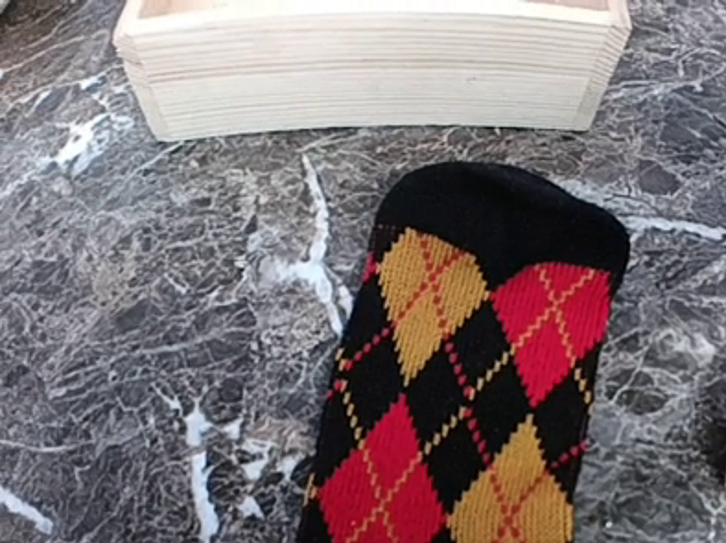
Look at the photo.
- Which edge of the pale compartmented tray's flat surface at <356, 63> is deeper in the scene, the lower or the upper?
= the lower edge
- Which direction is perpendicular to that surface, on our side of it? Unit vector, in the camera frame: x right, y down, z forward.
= [-0.01, 0.88, -0.48]
